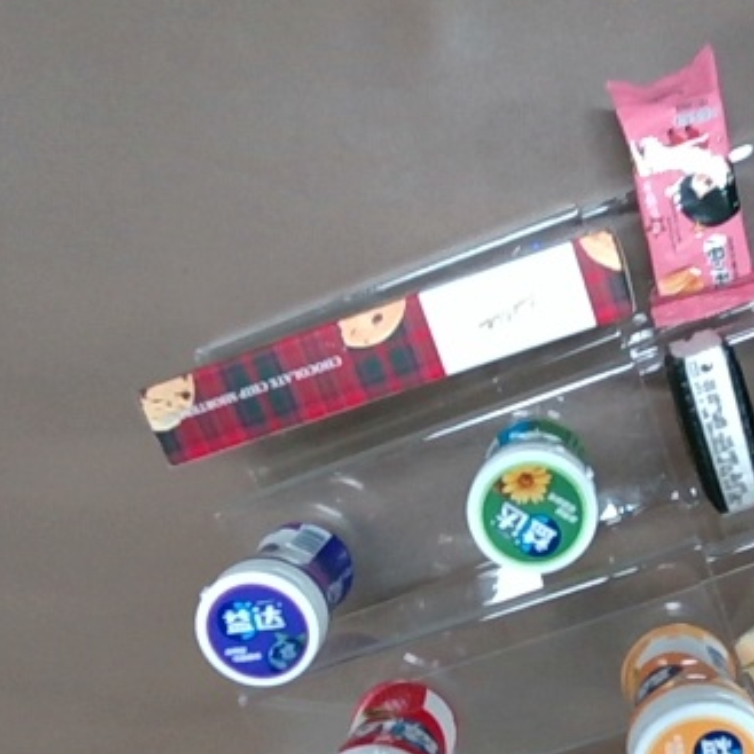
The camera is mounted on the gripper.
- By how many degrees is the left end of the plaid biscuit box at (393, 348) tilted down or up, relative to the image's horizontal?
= 20 degrees down
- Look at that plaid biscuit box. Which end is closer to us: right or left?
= Right
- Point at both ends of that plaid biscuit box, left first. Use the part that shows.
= (152, 434) and (625, 266)
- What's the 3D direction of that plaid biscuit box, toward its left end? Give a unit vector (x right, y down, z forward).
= [-0.91, 0.33, 0.23]
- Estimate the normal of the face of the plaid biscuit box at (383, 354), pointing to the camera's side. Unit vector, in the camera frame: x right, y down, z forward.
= [-0.18, 0.15, -0.97]
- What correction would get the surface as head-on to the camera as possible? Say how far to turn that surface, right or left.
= Turn it 10 degrees right
